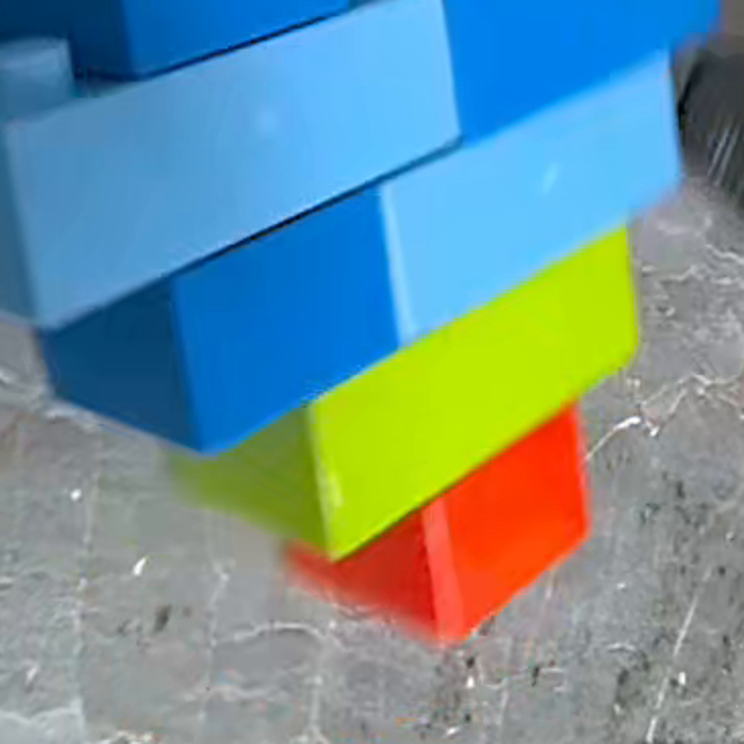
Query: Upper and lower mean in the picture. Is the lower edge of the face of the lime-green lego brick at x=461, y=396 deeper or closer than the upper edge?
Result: Deeper.
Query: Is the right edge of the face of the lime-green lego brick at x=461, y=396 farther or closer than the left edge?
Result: Farther.
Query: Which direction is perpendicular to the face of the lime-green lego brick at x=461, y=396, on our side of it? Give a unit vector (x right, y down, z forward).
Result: x=0.71, y=0.27, z=-0.65
